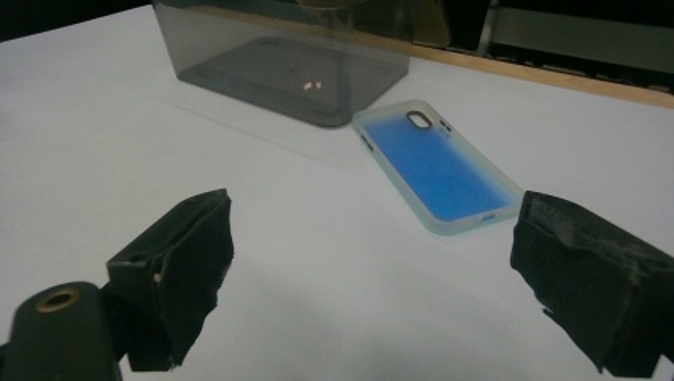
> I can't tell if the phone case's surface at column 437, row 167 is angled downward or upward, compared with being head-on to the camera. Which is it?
Up
